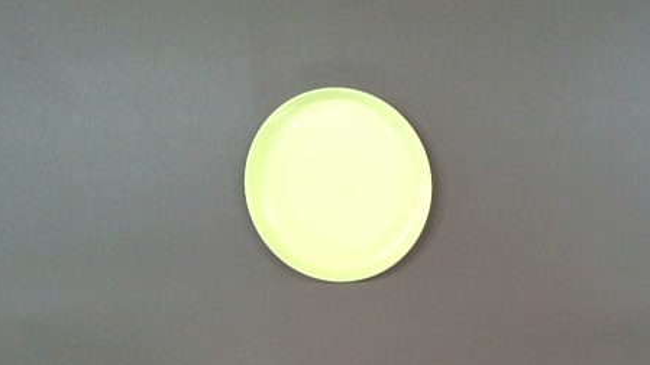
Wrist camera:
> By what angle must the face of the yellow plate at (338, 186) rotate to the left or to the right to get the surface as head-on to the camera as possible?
Turn it right by 8°
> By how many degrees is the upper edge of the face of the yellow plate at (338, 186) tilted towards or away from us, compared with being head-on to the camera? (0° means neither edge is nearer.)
Towards by 1°
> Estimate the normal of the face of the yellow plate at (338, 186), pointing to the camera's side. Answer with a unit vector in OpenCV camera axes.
(-0.16, 0.01, -0.99)
